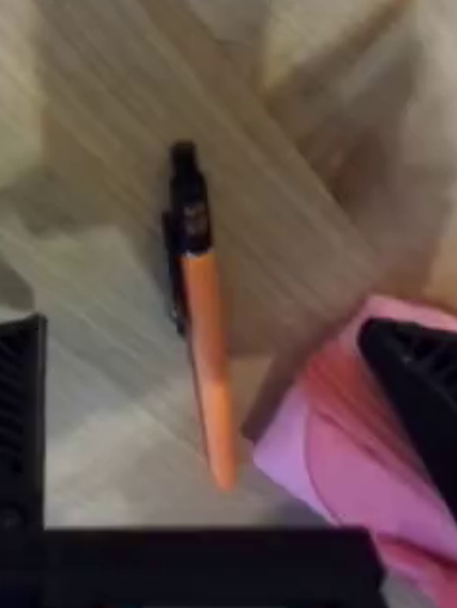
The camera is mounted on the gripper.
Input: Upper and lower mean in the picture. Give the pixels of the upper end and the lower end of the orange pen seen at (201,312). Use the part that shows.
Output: (177,143) and (227,488)
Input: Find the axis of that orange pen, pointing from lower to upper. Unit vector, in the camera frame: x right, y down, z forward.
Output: x=-0.08, y=-0.76, z=-0.65
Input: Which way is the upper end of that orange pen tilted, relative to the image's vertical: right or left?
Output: left
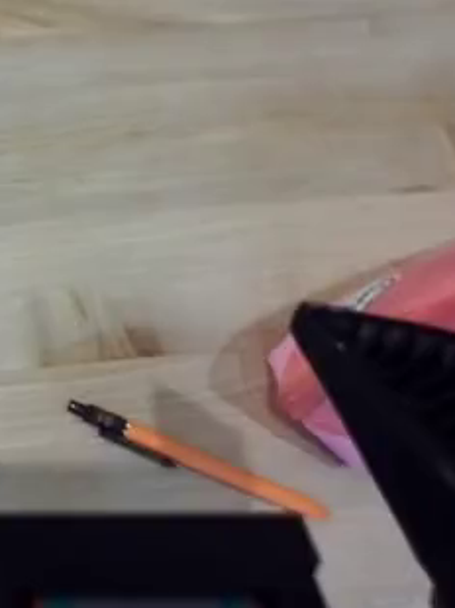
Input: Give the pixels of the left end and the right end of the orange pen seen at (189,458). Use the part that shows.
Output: (67,409) and (328,514)
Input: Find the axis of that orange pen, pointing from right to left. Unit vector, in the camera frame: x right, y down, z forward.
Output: x=-0.91, y=-0.35, z=-0.23
